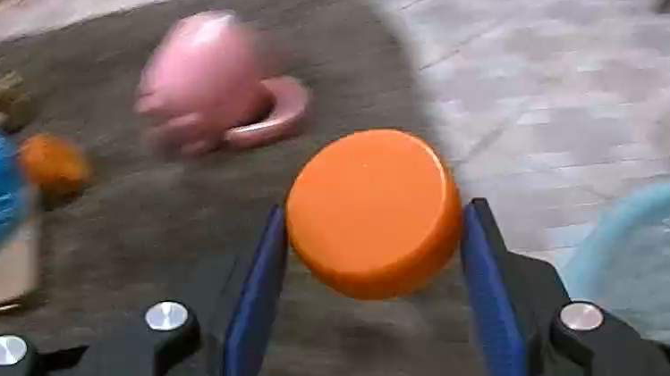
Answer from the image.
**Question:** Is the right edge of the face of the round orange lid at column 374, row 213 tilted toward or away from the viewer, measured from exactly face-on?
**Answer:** Toward the viewer.

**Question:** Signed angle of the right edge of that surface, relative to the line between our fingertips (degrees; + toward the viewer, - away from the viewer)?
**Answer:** 14

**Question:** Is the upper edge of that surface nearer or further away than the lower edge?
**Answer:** Further away.

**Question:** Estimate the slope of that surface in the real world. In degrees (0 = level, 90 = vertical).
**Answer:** 21°.

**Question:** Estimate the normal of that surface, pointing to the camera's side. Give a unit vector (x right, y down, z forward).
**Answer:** (-0.30, -0.44, -0.85)

